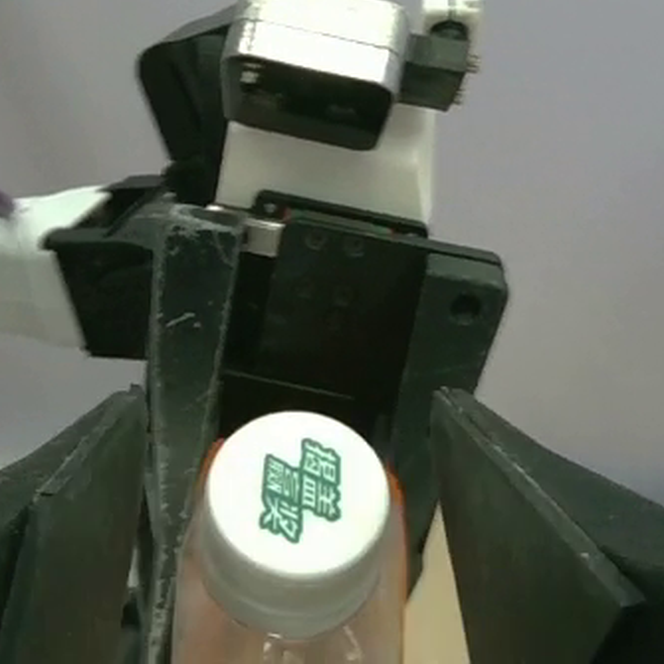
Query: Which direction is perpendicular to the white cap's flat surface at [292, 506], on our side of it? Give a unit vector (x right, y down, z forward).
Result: x=0.08, y=-0.69, z=-0.72
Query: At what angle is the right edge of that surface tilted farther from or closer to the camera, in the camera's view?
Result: 3° farther
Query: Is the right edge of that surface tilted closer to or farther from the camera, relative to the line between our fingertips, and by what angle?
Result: 3° farther
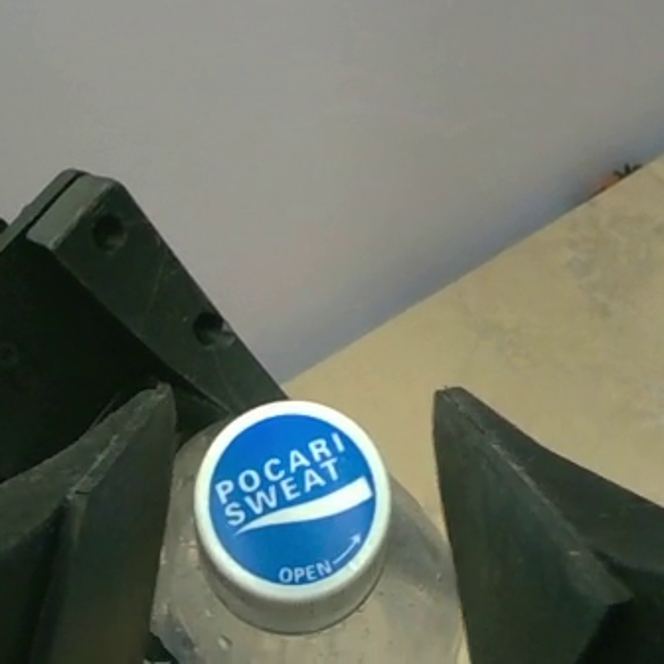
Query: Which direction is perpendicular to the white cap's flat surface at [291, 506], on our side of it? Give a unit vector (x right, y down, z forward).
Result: x=-0.03, y=-0.45, z=-0.89
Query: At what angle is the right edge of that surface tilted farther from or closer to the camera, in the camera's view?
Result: 4° closer
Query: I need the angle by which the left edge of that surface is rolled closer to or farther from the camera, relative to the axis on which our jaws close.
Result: 3° farther
